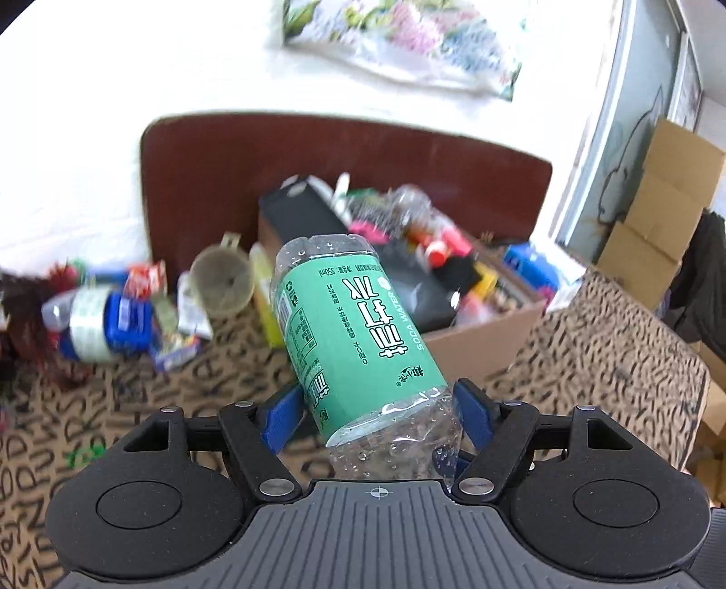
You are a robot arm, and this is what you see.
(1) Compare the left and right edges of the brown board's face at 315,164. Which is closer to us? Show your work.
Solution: Normal (right, down, forward): [0.47, 0.53, -0.70]
Result: The left edge.
